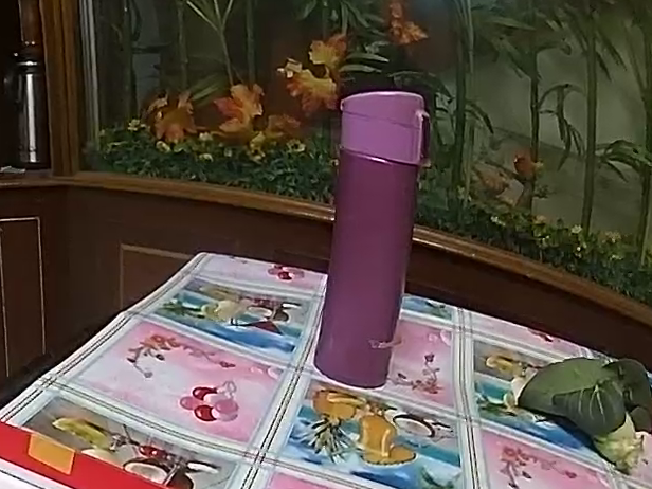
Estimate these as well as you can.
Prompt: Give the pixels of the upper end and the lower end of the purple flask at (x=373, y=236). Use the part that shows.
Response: (x=386, y=87) and (x=345, y=384)

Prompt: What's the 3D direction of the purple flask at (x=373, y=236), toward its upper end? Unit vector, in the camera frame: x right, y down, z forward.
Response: [0.17, -0.96, -0.20]

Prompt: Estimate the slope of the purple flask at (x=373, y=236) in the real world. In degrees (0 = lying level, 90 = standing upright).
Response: 88 deg

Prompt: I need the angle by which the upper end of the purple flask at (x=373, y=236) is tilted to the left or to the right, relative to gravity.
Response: left by 2 deg

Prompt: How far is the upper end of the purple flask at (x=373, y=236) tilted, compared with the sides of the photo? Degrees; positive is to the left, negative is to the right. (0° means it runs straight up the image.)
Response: -8

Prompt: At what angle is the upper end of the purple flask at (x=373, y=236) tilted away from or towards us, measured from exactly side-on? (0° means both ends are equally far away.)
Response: towards by 11 deg

